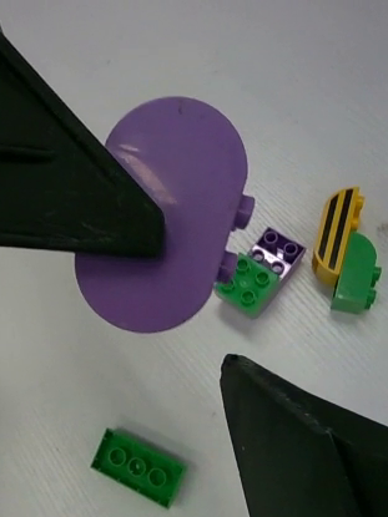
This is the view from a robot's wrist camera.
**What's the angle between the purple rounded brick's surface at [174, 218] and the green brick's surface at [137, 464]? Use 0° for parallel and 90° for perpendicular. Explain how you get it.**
Normal (right, down, forward): x=-0.01, y=-0.01, z=-1.00
Other normal: x=-0.17, y=-0.37, z=-0.91
Result: 24°

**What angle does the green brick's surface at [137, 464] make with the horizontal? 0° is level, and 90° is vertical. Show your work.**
Normal (right, down, forward): x=-0.17, y=-0.37, z=-0.91
Up: x=-0.15, y=-0.32, z=-0.93
Result: 3°

